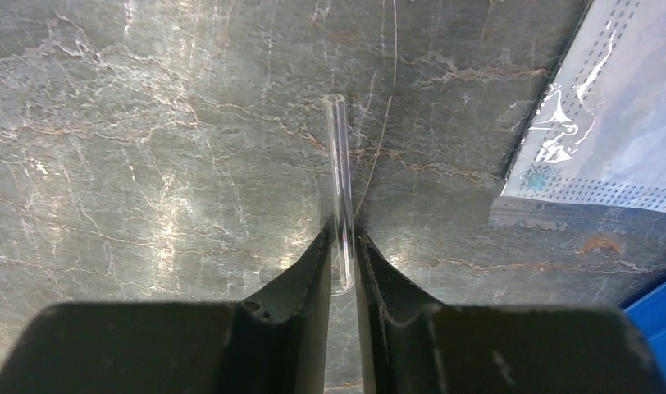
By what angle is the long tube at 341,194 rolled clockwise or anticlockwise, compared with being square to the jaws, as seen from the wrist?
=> 3 degrees anticlockwise
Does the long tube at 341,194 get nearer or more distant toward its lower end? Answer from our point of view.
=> more distant
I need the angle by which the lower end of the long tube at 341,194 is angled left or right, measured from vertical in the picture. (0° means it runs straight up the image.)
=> 4 degrees right
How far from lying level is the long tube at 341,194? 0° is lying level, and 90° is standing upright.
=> 1 degree
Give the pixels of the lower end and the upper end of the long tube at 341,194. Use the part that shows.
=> 348,293 and 335,94
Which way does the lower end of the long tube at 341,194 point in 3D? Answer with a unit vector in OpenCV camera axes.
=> [0.07, 0.79, 0.61]
